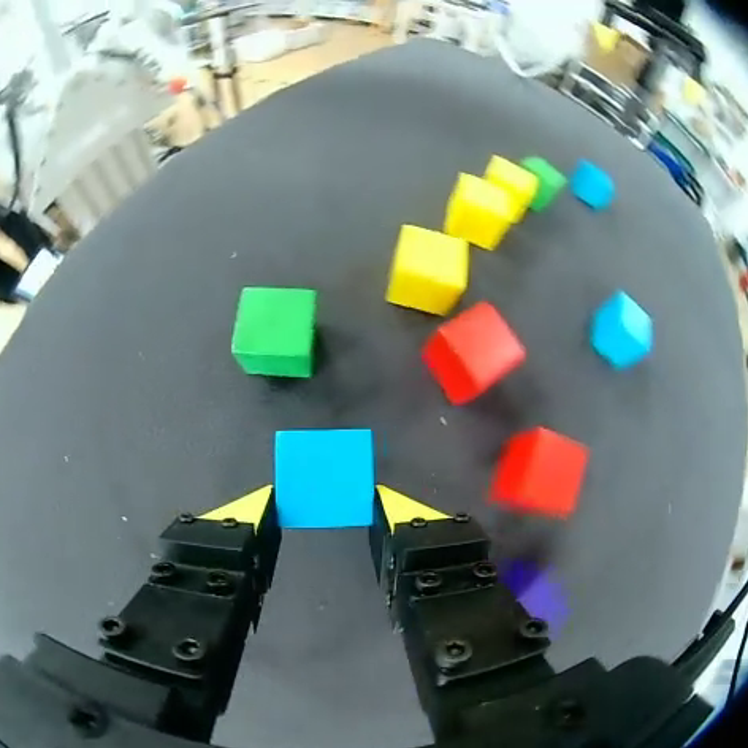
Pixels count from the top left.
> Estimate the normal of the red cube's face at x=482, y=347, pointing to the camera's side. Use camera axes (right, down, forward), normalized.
x=0.10, y=-0.30, z=-0.95
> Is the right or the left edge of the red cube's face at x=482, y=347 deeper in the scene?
The right edge.
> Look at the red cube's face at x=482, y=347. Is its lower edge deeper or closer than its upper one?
Closer.
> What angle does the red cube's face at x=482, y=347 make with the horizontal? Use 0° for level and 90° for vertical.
2°.
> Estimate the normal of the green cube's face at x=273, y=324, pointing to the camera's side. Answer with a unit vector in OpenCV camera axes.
x=0.12, y=-0.27, z=-0.95
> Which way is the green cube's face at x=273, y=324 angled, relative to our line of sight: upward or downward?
Upward.
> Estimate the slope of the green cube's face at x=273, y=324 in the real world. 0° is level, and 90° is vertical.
3°.
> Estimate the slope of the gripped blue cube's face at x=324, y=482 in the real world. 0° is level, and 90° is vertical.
5°.
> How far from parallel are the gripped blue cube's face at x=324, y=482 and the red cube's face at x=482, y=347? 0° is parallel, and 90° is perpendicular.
6°.
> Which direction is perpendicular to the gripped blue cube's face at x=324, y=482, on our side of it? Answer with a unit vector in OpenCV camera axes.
x=0.15, y=-0.40, z=-0.91
